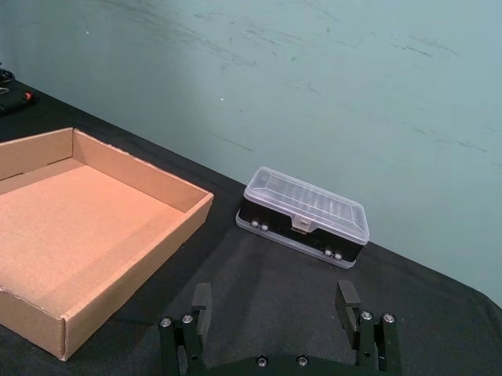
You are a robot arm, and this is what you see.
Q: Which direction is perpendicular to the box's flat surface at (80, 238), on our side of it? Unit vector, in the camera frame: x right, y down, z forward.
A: x=0.31, y=-0.84, z=-0.45
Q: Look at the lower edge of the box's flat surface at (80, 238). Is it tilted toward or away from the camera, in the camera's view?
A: toward
